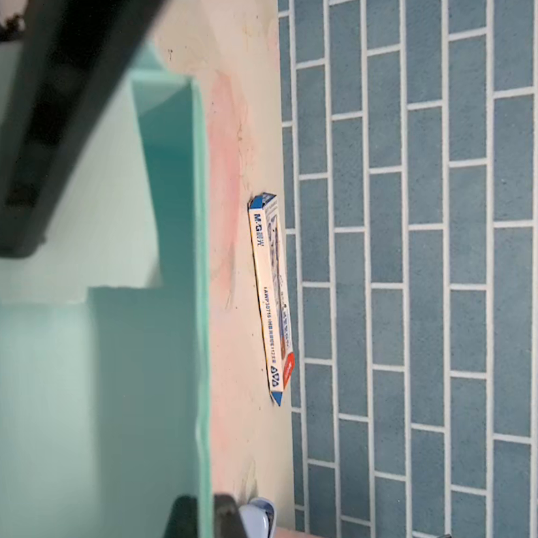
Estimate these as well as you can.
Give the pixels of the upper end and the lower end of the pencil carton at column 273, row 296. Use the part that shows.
column 262, row 193 and column 284, row 403

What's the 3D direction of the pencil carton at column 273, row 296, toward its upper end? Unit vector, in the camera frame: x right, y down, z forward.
x=-0.10, y=-0.94, z=-0.31

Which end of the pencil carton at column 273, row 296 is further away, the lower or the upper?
the lower end

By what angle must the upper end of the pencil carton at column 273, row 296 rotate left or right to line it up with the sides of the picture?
turn it 6° right

